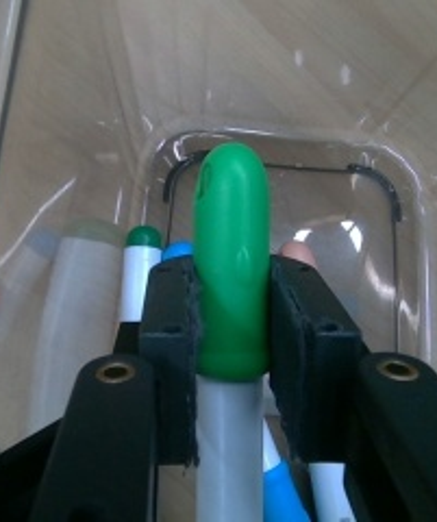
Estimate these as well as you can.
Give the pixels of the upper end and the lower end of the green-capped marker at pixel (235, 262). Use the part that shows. (238, 144) and (232, 379)
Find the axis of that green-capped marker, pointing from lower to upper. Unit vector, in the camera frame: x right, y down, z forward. x=0.03, y=-0.98, z=0.22
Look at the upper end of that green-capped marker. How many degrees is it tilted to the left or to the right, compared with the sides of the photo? 1° right
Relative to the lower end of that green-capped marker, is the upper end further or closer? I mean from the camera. Further
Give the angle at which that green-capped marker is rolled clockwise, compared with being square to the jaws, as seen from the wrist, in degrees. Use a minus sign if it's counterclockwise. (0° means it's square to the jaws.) 3
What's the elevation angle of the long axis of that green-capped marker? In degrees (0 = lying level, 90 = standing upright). 2°
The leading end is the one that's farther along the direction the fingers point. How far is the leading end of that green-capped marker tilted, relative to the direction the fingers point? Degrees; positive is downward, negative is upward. -60
